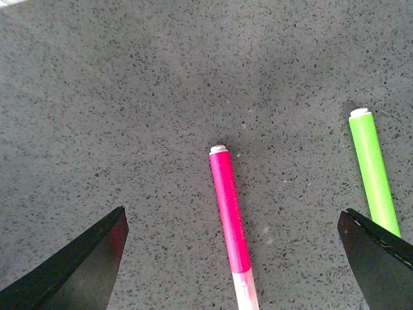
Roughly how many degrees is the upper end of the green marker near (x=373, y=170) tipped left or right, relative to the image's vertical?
13° left

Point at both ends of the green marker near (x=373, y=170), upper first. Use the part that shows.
(x=359, y=108) and (x=388, y=237)

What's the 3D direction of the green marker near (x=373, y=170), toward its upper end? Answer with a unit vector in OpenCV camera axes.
[-0.20, -0.98, 0.05]

